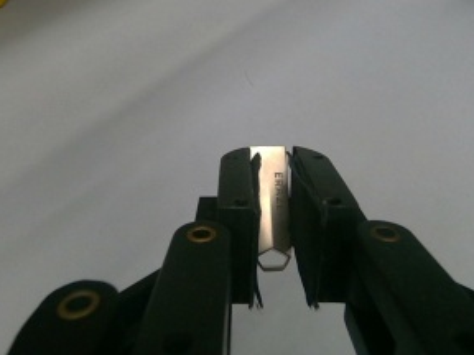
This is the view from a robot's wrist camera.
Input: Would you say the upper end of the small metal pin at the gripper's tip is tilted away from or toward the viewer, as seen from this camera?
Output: Away.
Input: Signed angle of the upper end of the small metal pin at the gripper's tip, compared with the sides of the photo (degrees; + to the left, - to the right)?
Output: 2
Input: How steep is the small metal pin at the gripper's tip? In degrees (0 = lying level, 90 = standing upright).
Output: 1 deg.
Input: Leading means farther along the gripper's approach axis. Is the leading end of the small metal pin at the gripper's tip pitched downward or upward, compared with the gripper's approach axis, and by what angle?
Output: Up by 46 deg.
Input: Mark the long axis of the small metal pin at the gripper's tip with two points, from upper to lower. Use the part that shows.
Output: 272,146 and 276,270
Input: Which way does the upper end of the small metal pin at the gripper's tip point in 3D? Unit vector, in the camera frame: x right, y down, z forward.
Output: (0.02, -0.92, 0.40)
